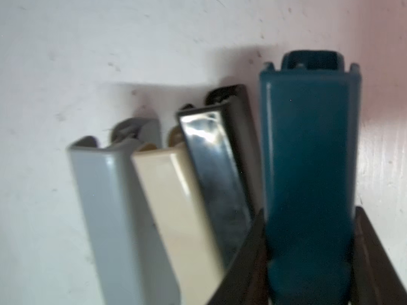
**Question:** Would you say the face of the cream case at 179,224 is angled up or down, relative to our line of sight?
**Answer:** down

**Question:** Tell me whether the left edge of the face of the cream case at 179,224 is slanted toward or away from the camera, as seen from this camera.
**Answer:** away

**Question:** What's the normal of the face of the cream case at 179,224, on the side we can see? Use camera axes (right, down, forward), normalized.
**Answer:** [-0.37, 0.45, -0.81]

